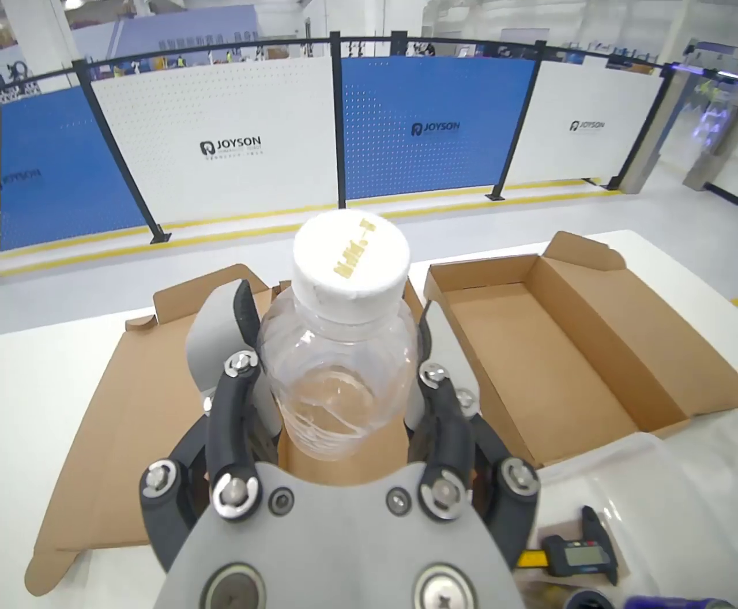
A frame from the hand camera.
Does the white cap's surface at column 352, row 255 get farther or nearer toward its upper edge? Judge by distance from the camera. Farther.
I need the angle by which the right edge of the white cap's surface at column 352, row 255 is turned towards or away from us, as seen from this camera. 8° away.
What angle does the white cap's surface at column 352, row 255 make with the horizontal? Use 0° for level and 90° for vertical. 14°.
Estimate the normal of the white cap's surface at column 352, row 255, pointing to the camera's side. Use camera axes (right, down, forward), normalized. (0.15, -0.51, -0.85)
